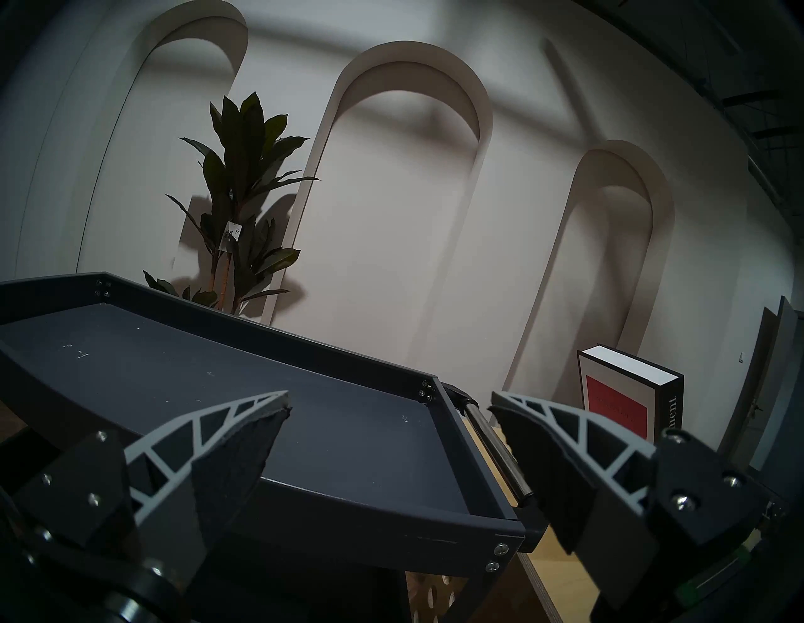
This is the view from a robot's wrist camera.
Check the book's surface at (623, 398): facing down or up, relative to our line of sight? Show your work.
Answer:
Normal (right, down, forward): [-0.97, 0.25, -0.02]
Result: Down.
